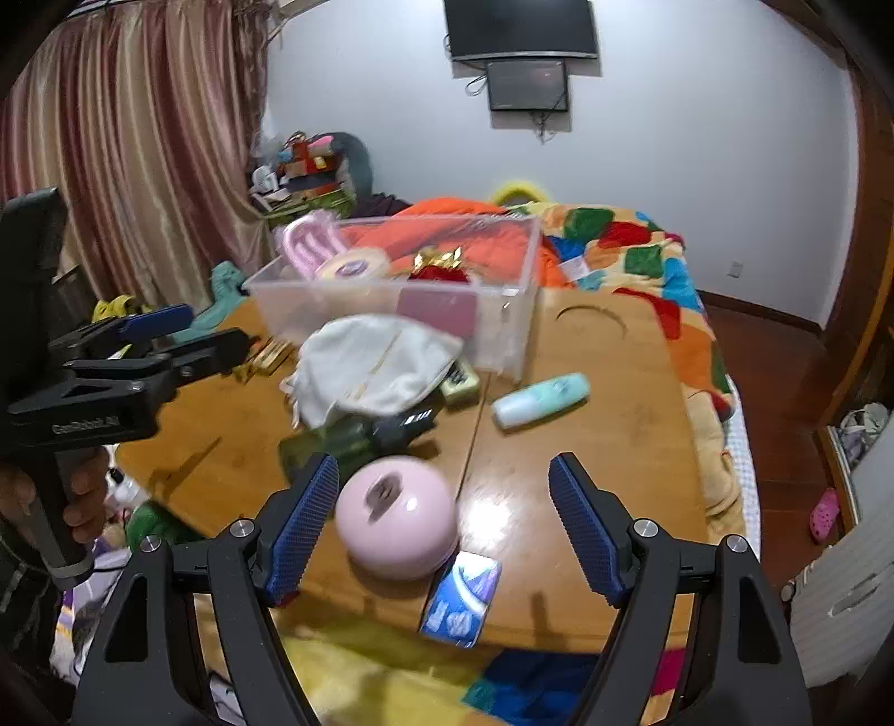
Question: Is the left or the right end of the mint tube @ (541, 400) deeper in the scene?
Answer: the right end

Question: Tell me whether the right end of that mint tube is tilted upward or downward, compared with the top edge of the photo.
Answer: upward

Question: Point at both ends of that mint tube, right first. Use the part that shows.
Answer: (588, 382) and (494, 418)

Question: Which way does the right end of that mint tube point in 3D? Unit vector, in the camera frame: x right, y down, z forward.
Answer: [0.94, -0.30, 0.17]

